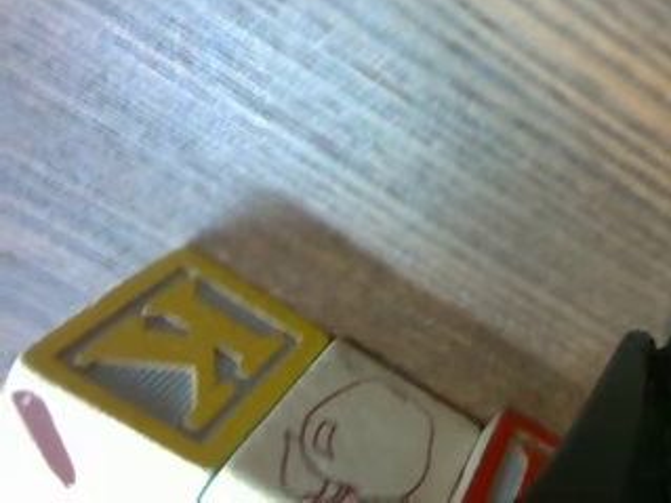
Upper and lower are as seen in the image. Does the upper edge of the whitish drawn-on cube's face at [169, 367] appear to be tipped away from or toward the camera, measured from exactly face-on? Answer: Away
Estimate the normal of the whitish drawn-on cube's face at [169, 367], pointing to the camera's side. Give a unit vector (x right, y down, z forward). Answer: [0.30, -0.65, -0.70]
